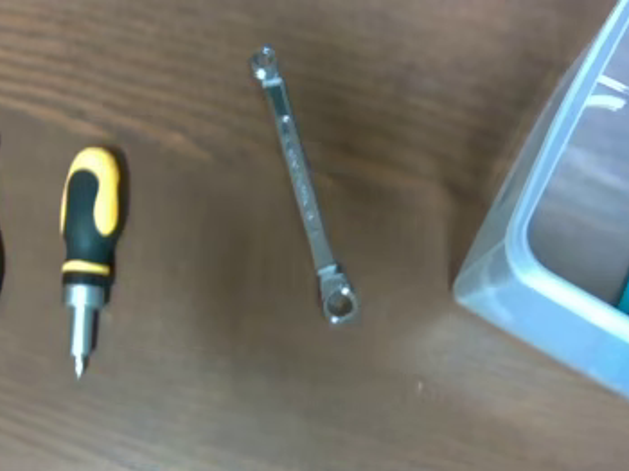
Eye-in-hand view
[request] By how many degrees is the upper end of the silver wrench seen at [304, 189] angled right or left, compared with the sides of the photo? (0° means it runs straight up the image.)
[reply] 16 degrees left
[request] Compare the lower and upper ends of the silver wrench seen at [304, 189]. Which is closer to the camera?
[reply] Lower
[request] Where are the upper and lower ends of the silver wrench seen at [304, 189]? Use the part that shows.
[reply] [262, 47] and [342, 322]
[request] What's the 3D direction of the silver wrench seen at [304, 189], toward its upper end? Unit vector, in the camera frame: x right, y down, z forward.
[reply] (-0.28, -0.93, 0.24)
